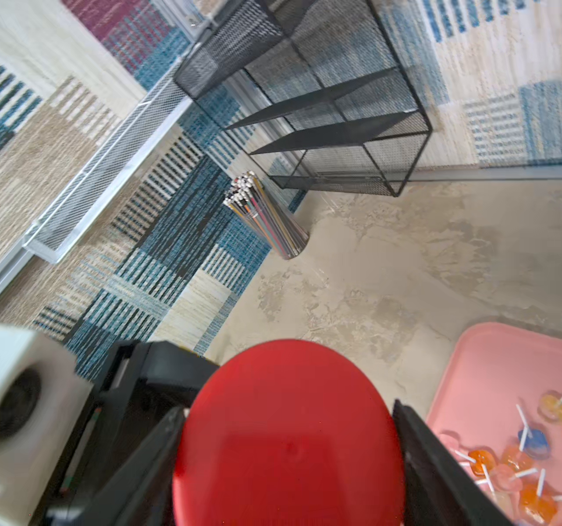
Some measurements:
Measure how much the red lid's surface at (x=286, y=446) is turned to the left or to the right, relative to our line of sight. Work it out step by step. Normal (right, down, forward): [-0.01, -0.55, -0.84]
Result: 0°.
